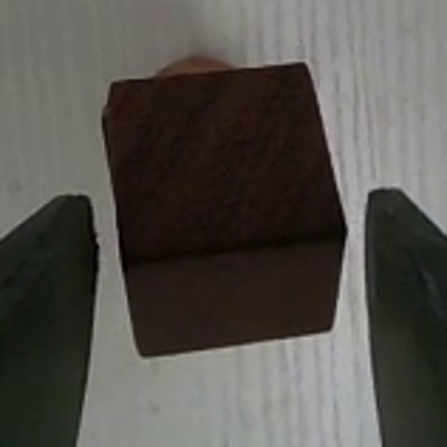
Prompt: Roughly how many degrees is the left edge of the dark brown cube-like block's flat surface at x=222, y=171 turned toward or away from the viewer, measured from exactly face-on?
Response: 0 degrees

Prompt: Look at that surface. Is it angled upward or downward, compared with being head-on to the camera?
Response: upward

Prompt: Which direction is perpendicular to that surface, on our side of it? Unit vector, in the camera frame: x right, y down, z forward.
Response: x=0.00, y=-0.27, z=-0.96

